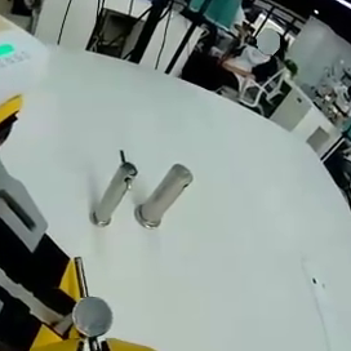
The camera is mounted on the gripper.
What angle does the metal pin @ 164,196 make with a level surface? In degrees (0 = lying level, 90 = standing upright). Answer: 89 degrees
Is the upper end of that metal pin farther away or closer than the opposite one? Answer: Closer
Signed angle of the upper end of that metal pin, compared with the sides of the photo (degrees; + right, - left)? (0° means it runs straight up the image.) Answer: 38
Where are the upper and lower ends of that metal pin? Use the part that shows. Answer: 186,167 and 141,224
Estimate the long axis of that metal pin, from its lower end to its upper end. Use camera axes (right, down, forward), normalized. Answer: (0.52, -0.67, -0.54)
